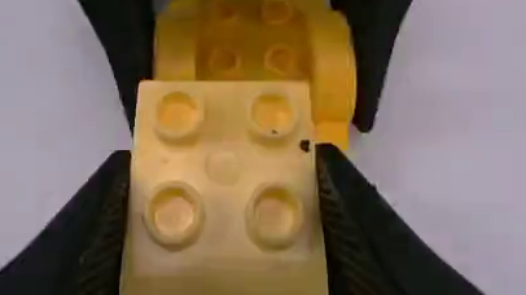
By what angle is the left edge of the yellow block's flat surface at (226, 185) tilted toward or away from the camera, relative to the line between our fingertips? 2° toward
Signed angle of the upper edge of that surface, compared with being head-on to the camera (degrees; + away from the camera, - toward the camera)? 9
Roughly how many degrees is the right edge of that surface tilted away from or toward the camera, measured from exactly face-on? 1° away
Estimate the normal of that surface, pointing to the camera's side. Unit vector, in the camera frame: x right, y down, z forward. x=0.09, y=-0.22, z=-0.97
